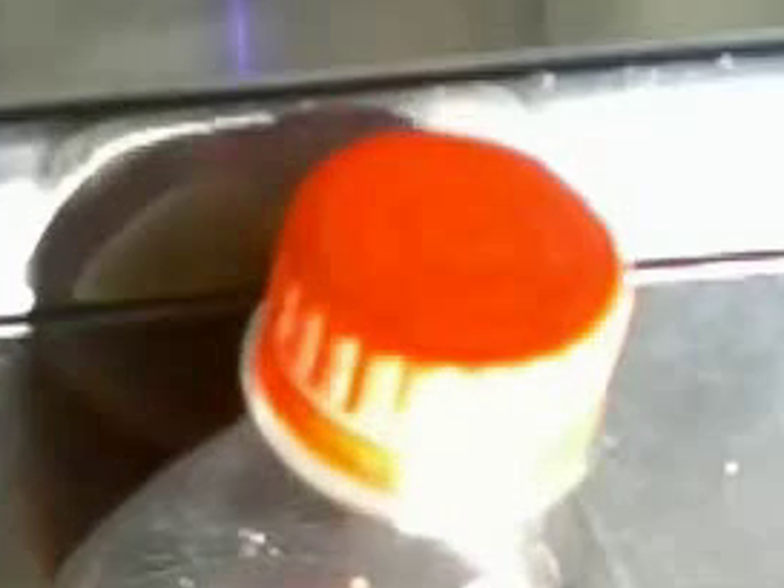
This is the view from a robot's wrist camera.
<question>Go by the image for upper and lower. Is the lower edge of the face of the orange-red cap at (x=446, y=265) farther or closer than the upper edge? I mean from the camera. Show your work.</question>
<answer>Normal (right, down, forward): (0.07, -0.68, -0.73)
Result: closer</answer>
